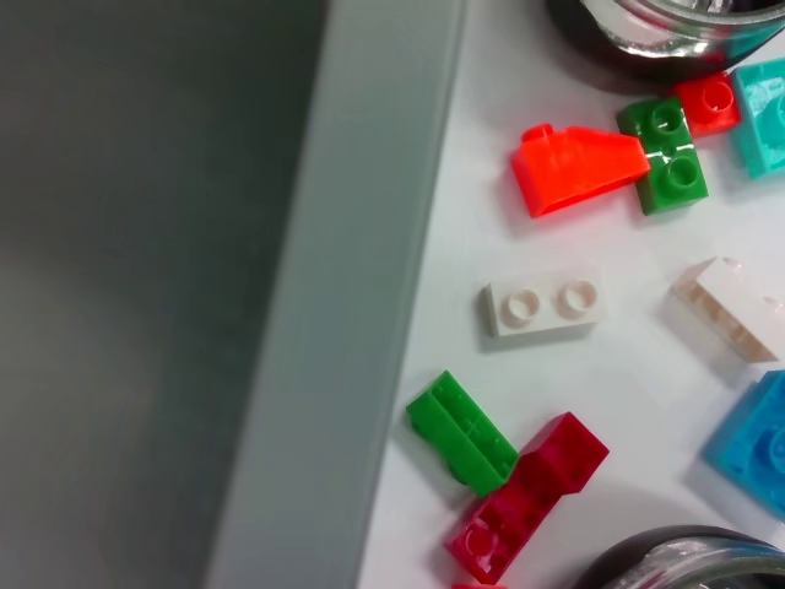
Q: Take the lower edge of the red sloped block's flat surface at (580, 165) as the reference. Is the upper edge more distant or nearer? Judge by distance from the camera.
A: More distant
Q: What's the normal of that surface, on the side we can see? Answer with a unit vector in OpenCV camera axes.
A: x=0.04, y=-0.12, z=-0.99
